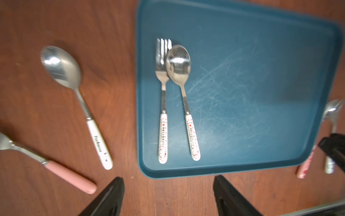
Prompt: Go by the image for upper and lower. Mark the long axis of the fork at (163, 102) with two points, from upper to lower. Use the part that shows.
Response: (161, 38) and (164, 163)

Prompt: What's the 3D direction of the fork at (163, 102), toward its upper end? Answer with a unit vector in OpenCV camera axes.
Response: x=-0.02, y=-0.99, z=-0.15

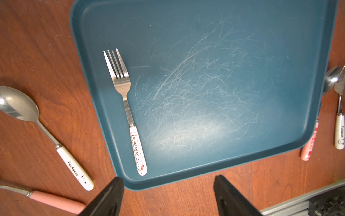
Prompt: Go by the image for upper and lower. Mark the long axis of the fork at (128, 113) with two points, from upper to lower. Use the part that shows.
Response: (113, 49) and (143, 175)

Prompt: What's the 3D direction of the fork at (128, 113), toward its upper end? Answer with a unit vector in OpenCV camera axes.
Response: x=-0.17, y=-0.96, z=-0.21

